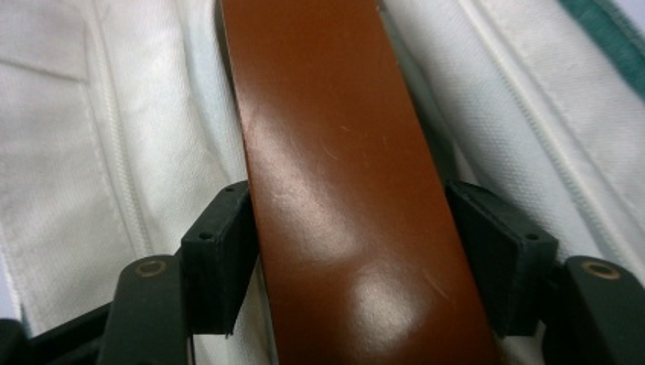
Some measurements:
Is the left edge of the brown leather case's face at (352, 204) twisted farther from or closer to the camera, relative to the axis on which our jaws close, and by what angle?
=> Closer by 2°
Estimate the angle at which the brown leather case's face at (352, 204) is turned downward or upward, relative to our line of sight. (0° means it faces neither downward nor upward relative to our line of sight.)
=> Up by 12°
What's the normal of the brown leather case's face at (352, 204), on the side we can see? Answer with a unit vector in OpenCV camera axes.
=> [0.04, -0.26, -0.96]
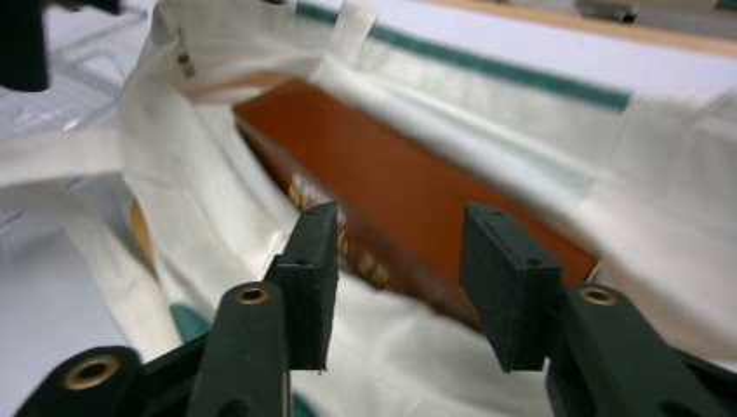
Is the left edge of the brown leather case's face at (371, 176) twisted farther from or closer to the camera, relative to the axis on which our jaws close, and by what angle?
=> Farther by 2°
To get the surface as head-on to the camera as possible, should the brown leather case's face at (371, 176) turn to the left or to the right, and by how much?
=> Turn it right by 2°
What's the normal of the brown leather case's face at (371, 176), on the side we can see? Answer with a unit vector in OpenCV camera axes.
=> [-0.03, -0.68, -0.73]
